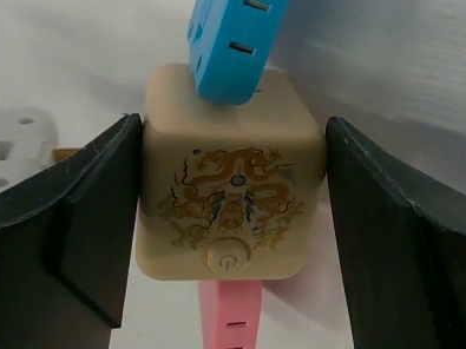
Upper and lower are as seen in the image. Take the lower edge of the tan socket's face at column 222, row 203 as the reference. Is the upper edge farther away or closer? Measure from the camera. closer
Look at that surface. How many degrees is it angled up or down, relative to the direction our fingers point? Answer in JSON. {"direction": "up", "degrees": 32}
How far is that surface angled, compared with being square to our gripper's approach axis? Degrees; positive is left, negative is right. -7
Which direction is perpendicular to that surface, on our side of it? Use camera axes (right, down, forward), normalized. (0.08, 0.51, -0.86)
